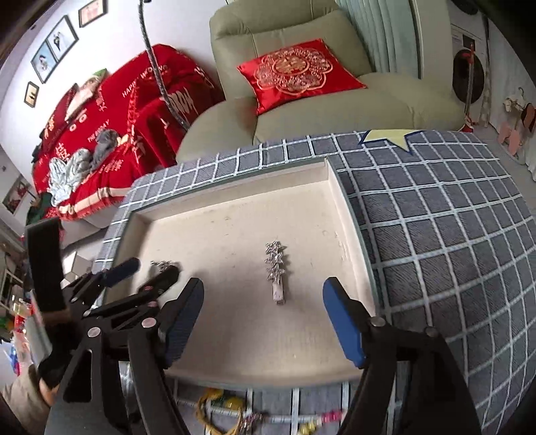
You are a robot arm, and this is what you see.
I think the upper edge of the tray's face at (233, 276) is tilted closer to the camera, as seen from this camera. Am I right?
no

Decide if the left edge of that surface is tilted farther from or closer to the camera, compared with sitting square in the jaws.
farther from the camera

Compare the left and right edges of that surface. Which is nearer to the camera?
the right edge

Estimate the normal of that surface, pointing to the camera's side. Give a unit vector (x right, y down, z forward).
(-0.26, -0.59, -0.77)

